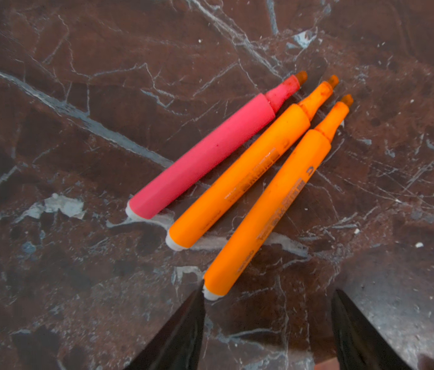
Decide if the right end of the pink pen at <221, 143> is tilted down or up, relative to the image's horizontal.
up
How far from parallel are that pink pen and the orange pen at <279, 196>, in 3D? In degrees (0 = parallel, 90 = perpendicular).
16°
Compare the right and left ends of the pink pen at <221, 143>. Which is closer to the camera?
right
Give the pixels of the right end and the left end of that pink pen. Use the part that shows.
<305, 72> and <131, 218>
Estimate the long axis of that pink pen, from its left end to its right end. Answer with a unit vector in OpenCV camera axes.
x=0.76, y=-0.60, z=-0.26
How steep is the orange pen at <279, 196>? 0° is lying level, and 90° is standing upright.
1°
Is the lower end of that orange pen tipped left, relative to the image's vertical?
yes
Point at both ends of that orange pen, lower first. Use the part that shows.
<206, 297> and <352, 96>
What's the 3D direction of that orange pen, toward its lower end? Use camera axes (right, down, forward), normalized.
x=-0.60, y=0.79, z=0.15
